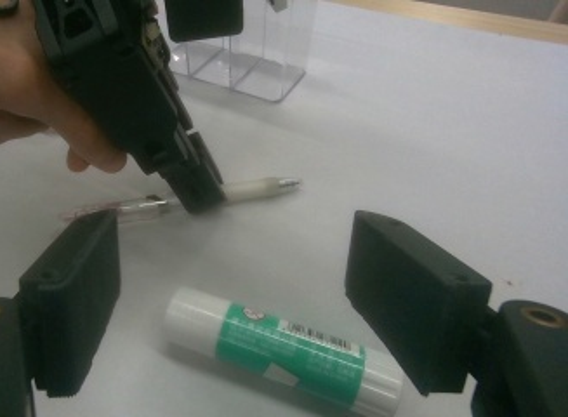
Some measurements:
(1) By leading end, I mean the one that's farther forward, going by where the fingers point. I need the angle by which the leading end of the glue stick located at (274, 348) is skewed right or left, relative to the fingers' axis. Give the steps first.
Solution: Ends: left (168, 308); right (400, 395)
Axis, right to left (right, down, forward): [-0.96, -0.26, 0.09]
Fingers: [-0.21, -0.31, 0.93]
Result: left by 68 degrees
